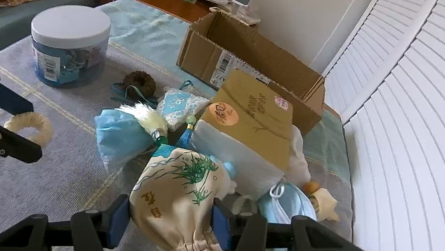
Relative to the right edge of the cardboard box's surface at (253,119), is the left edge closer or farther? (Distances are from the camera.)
closer
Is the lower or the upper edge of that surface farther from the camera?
upper
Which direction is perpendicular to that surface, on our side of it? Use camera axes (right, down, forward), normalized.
(0.44, -0.65, -0.63)
